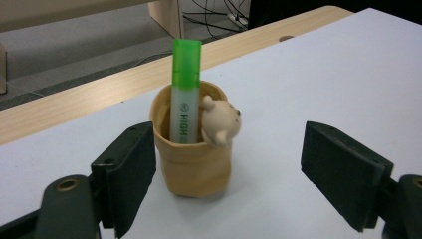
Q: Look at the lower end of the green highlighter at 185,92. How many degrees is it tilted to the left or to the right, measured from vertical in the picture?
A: Left by 4°
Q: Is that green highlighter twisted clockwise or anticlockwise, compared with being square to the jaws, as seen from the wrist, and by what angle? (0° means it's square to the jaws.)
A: Clockwise by 5°
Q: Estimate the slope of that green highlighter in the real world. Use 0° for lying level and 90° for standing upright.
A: 52°
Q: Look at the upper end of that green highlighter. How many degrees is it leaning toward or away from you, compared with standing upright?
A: Away by 37°
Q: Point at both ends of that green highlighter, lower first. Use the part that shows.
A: 182,143 and 189,40
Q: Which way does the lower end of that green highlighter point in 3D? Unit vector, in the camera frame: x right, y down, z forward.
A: [-0.09, 0.98, 0.17]
